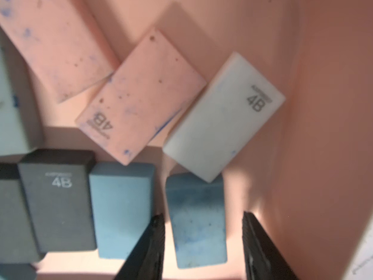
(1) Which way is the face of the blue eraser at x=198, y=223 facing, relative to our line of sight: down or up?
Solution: down
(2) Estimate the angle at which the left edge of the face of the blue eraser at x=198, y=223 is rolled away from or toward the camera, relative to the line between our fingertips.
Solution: toward the camera by 3°
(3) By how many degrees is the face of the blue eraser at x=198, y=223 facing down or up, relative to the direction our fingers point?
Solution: up by 6°
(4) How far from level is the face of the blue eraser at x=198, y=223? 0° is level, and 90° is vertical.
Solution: 2°
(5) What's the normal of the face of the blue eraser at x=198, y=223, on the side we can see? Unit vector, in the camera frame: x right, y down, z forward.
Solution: (-0.01, 0.49, -0.87)
